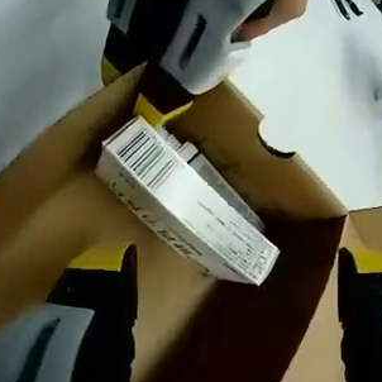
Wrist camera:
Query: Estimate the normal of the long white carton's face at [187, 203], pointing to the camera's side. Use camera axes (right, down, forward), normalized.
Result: (0.43, -0.15, -0.89)
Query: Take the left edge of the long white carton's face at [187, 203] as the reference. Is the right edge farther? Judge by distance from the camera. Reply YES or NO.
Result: YES
